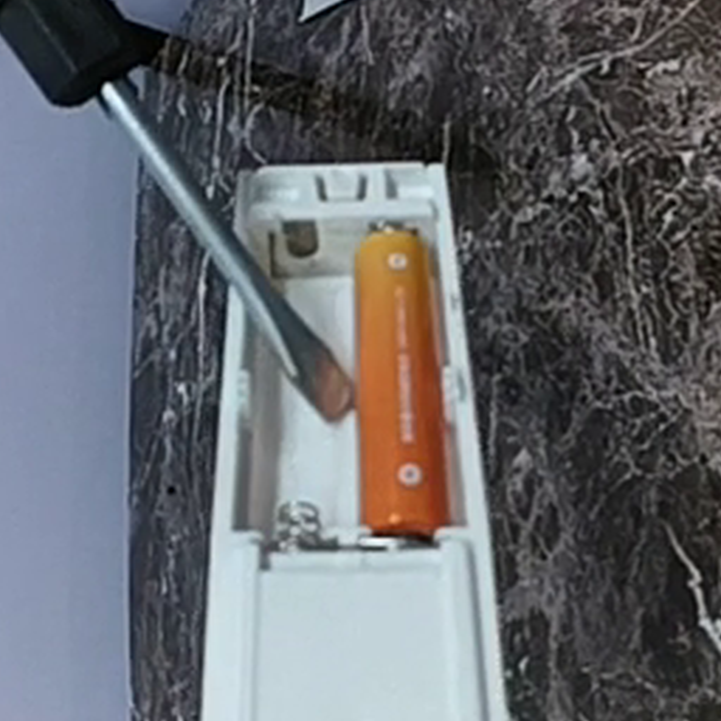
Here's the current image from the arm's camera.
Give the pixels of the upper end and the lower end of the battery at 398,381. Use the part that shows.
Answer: 388,226 and 408,537
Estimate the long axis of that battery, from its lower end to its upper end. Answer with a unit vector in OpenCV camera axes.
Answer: (-0.03, -0.81, 0.59)
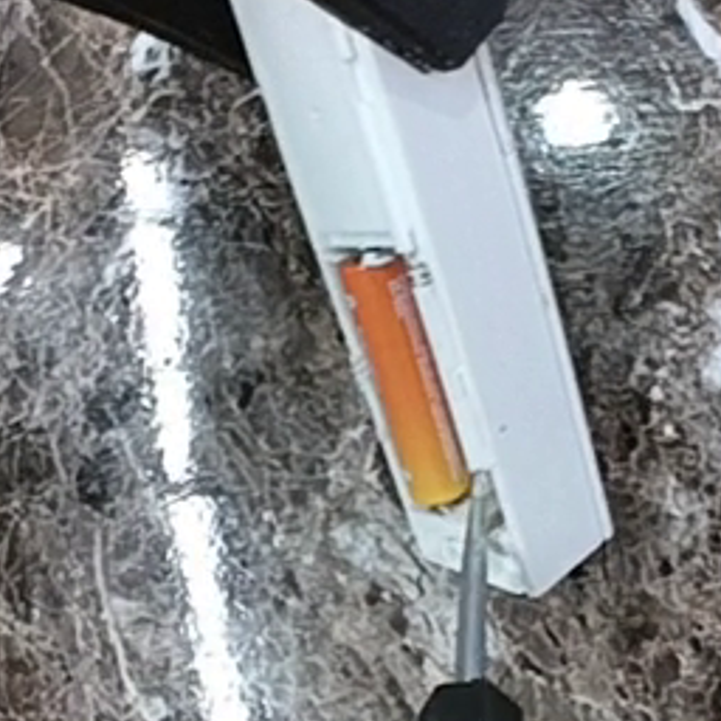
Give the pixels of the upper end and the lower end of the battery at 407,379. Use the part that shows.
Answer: 369,253 and 445,505
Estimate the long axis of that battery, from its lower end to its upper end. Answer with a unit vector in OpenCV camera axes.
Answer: (-0.29, -0.90, -0.34)
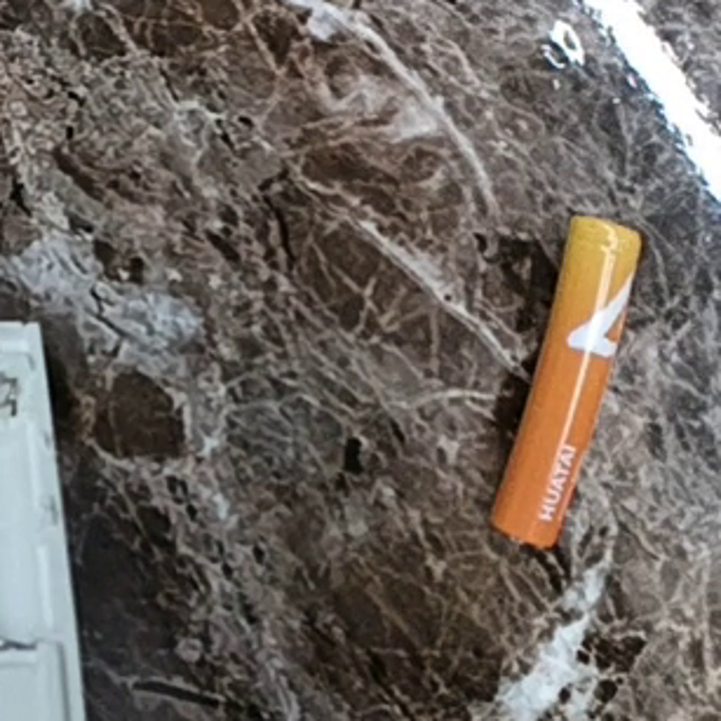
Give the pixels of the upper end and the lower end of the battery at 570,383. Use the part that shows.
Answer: 608,221 and 518,539
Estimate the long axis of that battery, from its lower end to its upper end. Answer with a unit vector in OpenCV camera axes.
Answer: (0.25, -0.96, -0.16)
